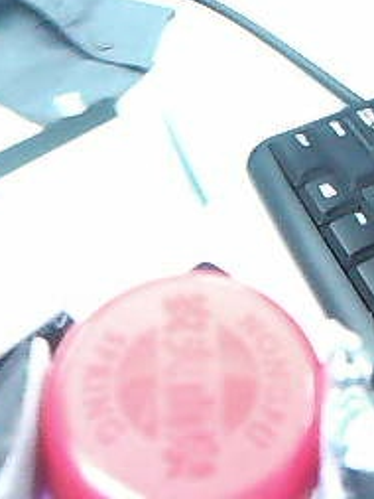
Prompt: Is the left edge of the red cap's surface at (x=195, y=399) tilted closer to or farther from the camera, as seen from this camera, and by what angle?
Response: closer by 1 degree

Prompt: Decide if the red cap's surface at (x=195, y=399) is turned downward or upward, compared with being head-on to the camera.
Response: up

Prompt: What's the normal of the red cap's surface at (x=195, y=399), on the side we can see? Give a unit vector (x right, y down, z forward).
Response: [0.01, -0.68, -0.74]

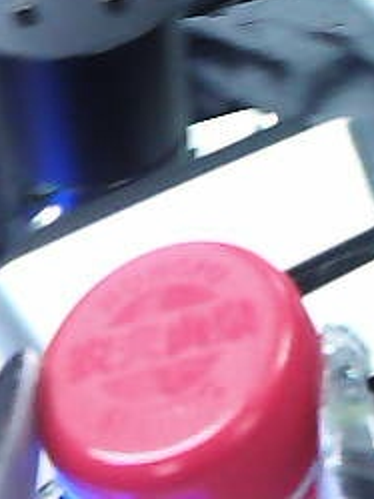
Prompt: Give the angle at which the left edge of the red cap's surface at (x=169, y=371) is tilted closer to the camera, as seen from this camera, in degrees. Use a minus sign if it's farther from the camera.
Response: -13

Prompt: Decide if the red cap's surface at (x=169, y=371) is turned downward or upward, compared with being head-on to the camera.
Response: up

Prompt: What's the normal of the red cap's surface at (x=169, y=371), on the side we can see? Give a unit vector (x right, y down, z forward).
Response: [-0.17, -0.70, -0.70]

